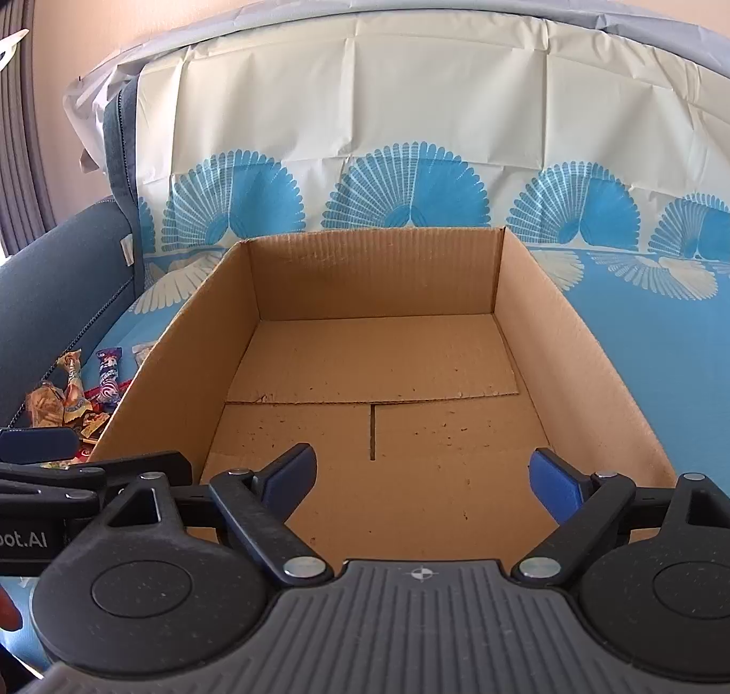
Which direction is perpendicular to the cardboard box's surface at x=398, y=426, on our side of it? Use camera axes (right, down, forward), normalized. [-0.09, -0.78, -0.61]
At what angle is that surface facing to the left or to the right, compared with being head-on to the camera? To the left by 3°
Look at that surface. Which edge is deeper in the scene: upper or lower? The upper edge
